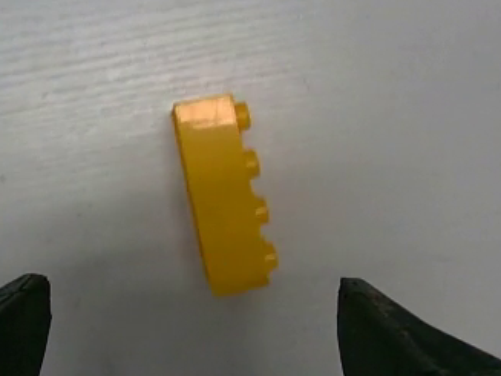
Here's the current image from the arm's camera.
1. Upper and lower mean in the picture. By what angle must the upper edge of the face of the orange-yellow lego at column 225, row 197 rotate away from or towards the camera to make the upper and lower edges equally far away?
turn it 5° away from the camera
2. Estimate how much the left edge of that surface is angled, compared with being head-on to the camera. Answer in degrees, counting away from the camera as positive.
-6
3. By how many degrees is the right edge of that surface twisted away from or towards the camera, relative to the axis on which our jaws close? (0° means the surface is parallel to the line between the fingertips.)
6° away
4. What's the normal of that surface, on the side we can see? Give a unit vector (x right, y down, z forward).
[0.15, 0.08, -0.99]
